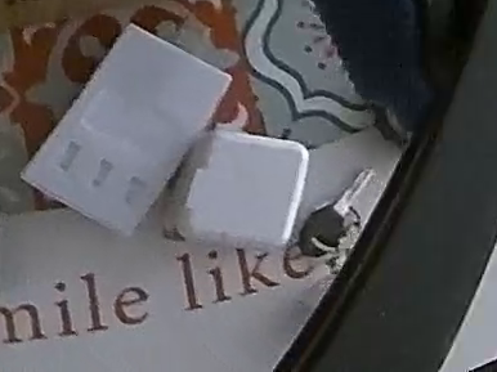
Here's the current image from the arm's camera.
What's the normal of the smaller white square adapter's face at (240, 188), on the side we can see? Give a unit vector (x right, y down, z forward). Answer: x=0.31, y=-0.04, z=-0.95
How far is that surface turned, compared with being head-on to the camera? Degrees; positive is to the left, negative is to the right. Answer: -18
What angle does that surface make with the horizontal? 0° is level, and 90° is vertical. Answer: 1°
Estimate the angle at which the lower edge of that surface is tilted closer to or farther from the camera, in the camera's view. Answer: 2° closer
